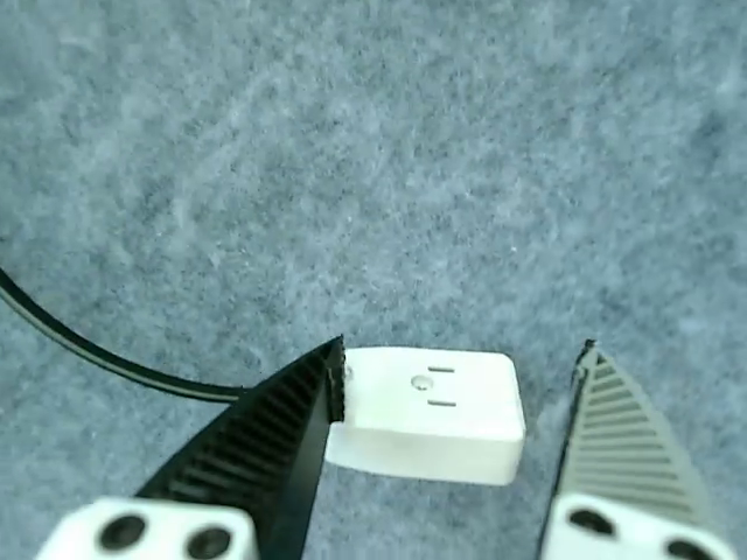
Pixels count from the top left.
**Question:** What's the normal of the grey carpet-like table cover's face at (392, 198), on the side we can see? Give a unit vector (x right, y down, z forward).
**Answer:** x=-0.04, y=0.35, z=-0.94

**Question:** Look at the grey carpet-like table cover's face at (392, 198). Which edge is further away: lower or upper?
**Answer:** the lower edge

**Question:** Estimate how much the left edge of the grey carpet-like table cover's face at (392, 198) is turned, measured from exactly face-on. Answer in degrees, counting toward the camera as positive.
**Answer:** 0

